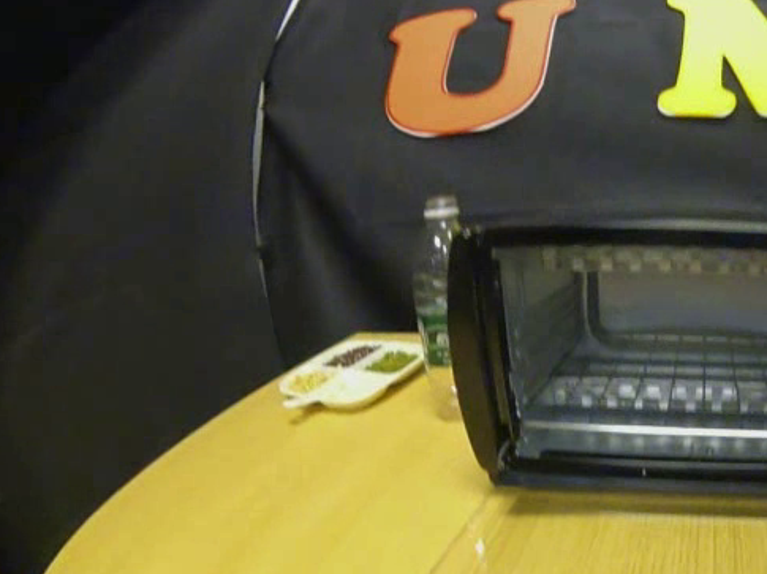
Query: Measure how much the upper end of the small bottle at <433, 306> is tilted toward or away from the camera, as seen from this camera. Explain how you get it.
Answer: Ends: upper <436, 195>; lower <442, 418>
Axis, lower to upper (right, down, forward): x=-0.06, y=-1.00, z=-0.04
Result: toward the camera by 5°
